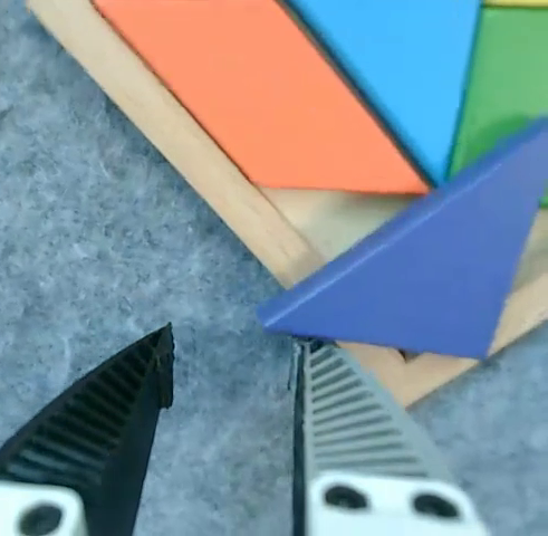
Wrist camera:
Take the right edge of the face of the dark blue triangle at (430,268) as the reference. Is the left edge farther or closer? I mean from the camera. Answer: closer
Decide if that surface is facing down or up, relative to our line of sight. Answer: down
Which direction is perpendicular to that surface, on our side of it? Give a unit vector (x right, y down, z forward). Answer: (0.13, 0.35, -0.93)
